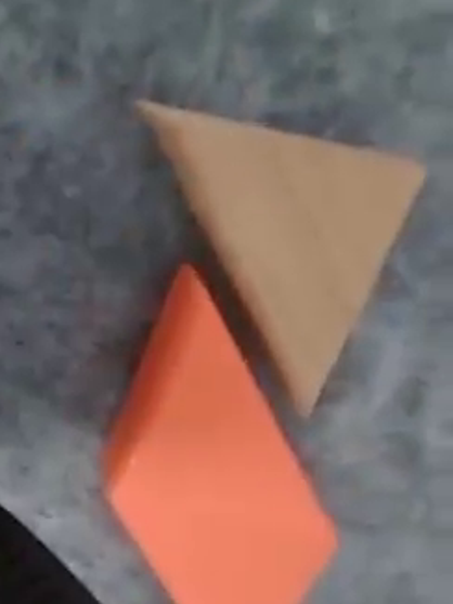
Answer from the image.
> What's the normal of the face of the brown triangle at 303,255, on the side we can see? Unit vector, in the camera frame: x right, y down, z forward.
[0.24, 0.34, -0.91]
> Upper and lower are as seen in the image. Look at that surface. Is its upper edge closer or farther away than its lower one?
Closer
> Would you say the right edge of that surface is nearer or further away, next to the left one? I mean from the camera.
Further away
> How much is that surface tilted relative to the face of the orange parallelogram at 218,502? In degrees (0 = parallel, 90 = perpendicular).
8 degrees
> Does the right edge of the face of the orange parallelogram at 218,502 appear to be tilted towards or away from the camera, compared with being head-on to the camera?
Away from the camera
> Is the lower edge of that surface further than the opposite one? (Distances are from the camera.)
Yep
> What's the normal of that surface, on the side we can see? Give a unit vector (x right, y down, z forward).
[0.36, 0.39, -0.85]
